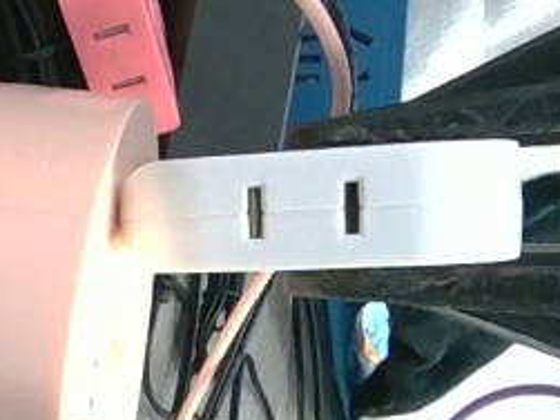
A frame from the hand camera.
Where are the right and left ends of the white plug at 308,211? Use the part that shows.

521,202 and 120,219

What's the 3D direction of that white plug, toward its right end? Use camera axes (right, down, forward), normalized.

x=0.99, y=-0.03, z=0.15

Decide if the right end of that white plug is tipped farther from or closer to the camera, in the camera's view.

Farther from the camera.

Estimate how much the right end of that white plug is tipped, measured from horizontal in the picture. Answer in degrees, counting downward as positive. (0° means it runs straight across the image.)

-2

